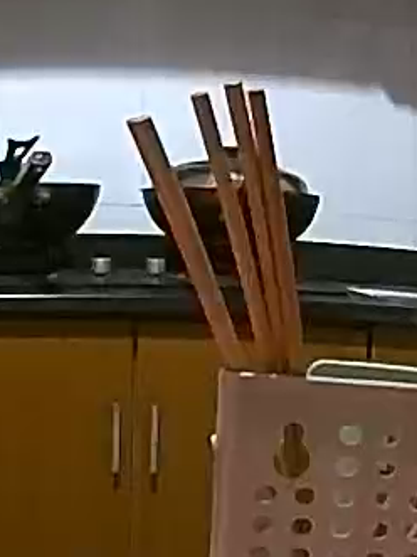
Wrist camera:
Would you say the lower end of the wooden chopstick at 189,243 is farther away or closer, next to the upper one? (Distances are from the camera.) Farther away
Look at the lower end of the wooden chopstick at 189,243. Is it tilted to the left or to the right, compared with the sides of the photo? Right
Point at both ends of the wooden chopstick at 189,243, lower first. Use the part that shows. 237,371 and 138,117
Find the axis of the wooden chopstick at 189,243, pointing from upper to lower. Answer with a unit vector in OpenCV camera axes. x=0.32, y=0.87, z=0.37
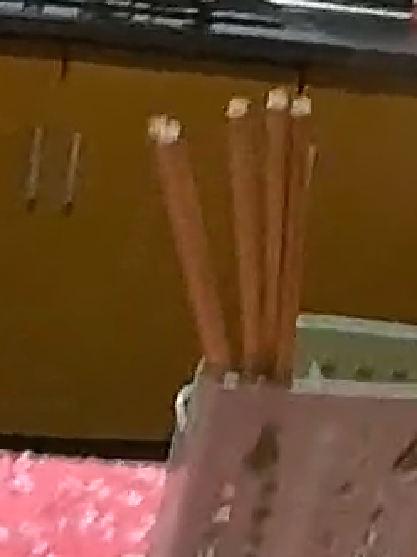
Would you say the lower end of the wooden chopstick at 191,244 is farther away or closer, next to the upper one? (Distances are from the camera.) Farther away
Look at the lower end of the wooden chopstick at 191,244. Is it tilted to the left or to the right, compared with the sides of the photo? Right
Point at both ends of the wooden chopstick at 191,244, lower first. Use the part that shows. 219,373 and 161,114
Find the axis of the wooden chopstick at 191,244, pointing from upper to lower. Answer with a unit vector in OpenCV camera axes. x=0.16, y=0.75, z=0.64
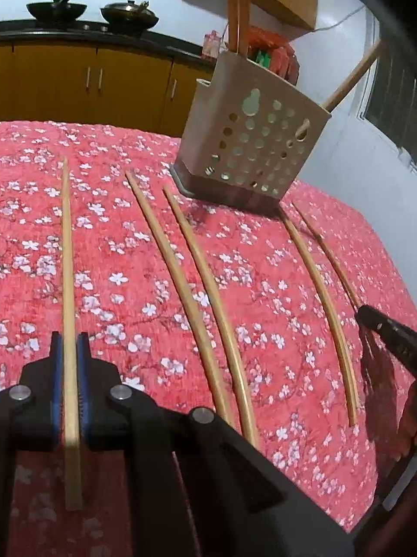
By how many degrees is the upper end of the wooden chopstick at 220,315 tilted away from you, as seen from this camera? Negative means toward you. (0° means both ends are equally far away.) 29
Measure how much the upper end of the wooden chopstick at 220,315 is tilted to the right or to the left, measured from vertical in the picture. Left by 18°
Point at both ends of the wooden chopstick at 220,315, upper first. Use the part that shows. 165,187 and 252,449
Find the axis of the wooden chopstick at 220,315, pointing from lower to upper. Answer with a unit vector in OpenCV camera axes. x=-0.33, y=-0.80, z=0.50
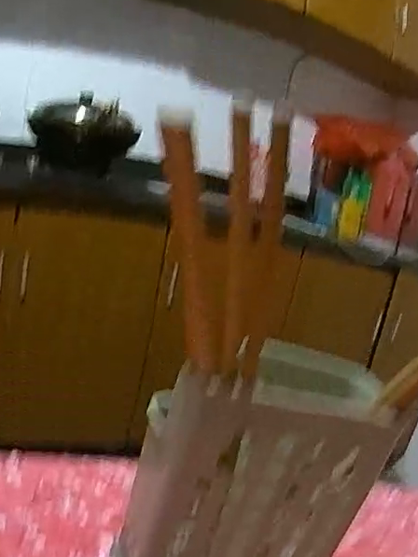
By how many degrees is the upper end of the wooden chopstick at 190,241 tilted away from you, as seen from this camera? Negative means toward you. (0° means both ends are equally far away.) -35
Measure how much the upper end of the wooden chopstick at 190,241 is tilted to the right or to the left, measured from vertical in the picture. Left by 7°
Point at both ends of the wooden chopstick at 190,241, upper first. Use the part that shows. 171,111 and 201,373
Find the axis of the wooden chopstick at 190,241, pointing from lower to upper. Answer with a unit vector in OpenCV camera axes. x=-0.03, y=-0.80, z=-0.60
